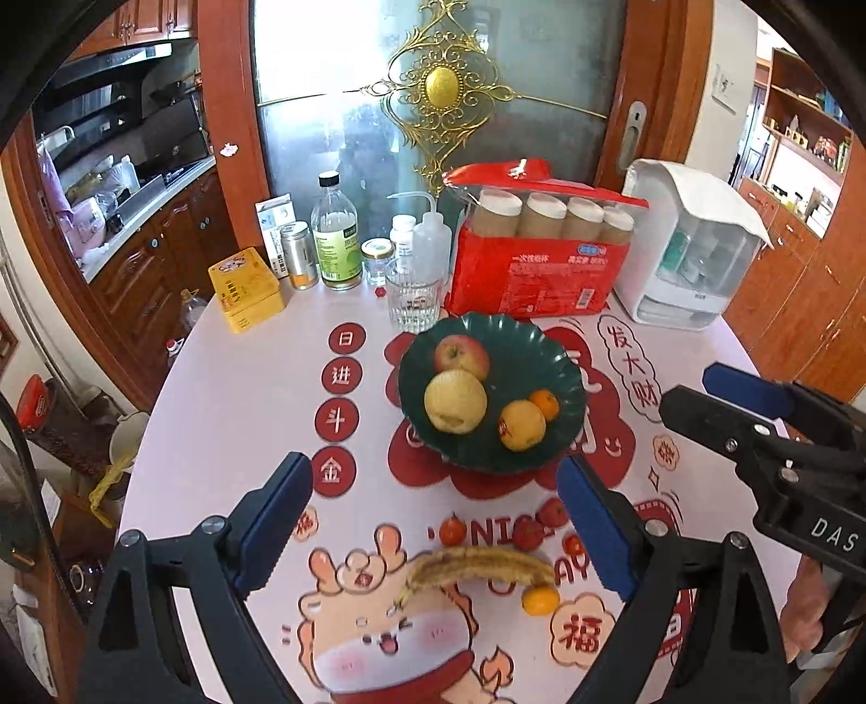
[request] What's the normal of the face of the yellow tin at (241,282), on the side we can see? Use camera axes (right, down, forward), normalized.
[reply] x=0.05, y=-0.66, z=-0.75
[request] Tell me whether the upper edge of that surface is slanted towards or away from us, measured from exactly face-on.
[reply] away
